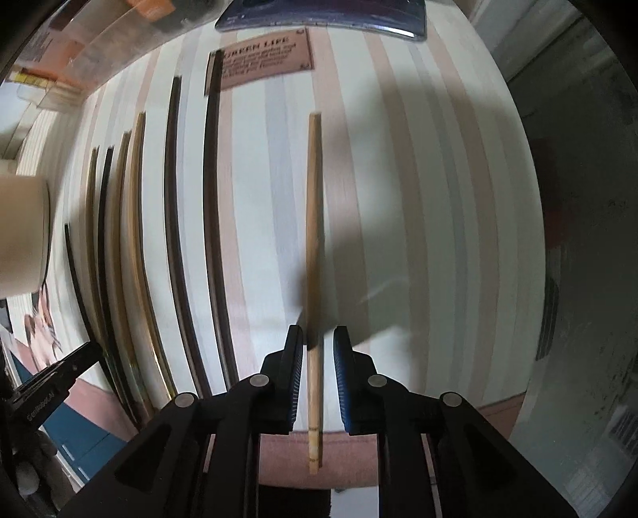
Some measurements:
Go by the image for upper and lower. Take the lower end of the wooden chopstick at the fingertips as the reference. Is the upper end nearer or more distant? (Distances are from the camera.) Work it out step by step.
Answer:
Ends: upper (314, 113); lower (315, 473)
Axis, lower to upper (right, down, forward): [0.00, -0.99, -0.12]
Result: nearer
